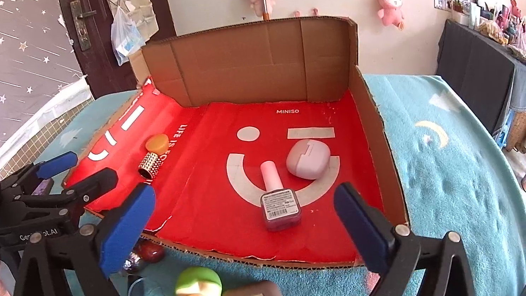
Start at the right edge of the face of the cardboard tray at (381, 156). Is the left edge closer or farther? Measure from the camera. Farther
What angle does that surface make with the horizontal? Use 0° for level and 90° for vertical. 87°
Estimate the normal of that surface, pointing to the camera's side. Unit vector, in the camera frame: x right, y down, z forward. [-0.97, 0.02, 0.24]
